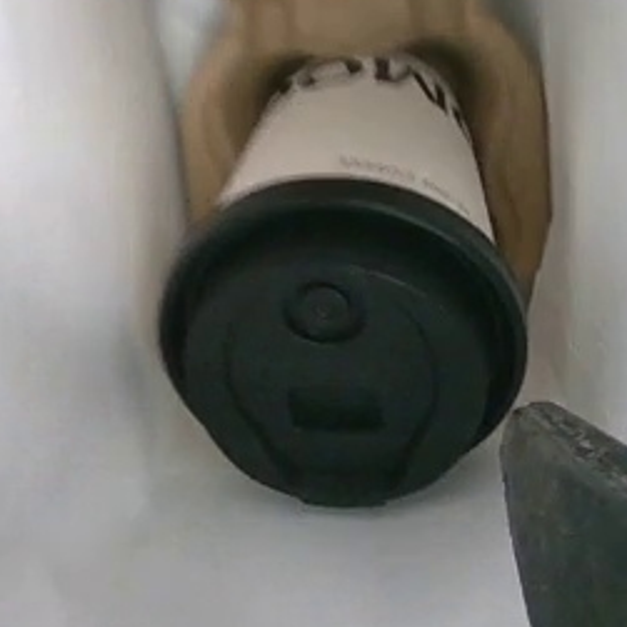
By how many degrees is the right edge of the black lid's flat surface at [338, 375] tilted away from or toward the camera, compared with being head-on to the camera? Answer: toward the camera by 5 degrees
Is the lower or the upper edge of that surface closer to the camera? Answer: the upper edge
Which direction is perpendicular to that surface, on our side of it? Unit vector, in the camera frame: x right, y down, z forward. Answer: x=-0.10, y=0.43, z=-0.89
